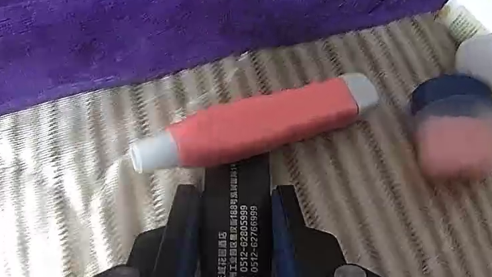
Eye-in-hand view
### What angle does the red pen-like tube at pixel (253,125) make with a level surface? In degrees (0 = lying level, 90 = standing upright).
9°

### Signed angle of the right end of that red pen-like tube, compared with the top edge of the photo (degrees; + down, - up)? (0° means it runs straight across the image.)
-17

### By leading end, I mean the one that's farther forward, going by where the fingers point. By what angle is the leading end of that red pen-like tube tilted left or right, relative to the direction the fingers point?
65° right

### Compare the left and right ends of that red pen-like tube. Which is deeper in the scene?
Right

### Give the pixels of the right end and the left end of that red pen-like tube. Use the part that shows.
(375,87) and (129,161)

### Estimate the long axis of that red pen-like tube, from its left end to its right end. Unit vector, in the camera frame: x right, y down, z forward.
(0.88, -0.27, 0.38)

